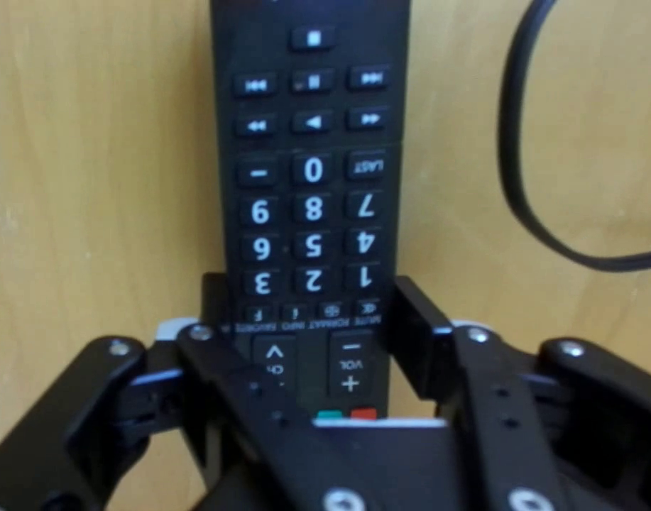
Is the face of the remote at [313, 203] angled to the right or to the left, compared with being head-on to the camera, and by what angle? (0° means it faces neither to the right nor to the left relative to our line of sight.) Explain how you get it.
Normal (right, down, forward): (0.13, 0.31, -0.94)
Result: 7° to the right
